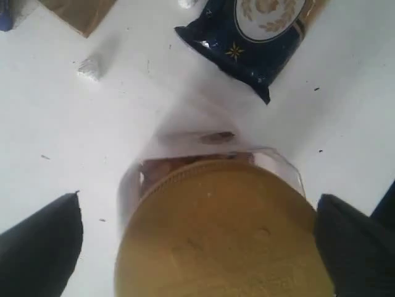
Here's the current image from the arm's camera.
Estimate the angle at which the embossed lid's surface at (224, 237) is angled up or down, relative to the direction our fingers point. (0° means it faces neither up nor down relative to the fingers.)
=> Up by 22 degrees
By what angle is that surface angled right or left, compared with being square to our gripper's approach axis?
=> 0 degrees
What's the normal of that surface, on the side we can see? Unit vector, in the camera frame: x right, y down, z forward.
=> (0.01, 0.03, -1.00)
